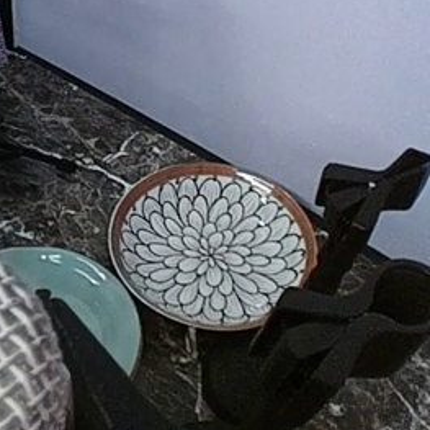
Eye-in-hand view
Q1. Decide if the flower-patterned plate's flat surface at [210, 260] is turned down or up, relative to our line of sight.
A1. Up

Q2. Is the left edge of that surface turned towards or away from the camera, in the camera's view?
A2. Towards the camera

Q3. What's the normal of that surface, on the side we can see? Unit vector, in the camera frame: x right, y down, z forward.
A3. [0.19, -0.68, -0.70]

